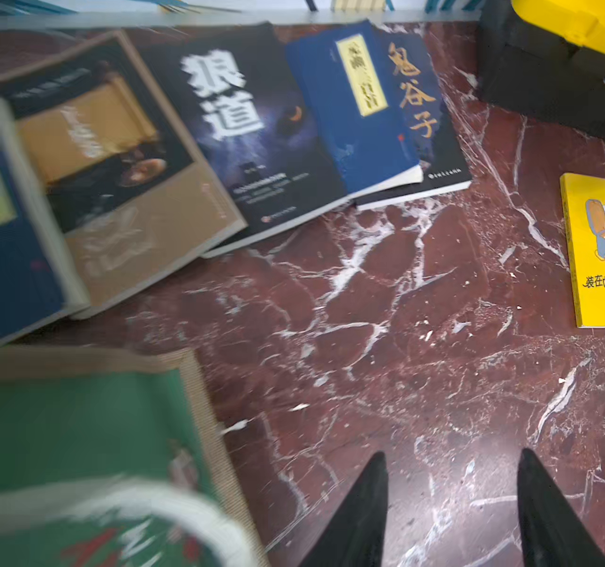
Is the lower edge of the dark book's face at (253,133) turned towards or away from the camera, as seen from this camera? towards
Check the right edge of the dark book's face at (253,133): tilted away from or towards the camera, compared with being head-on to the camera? towards
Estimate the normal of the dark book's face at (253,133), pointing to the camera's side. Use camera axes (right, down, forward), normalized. (-0.23, -0.18, -0.96)
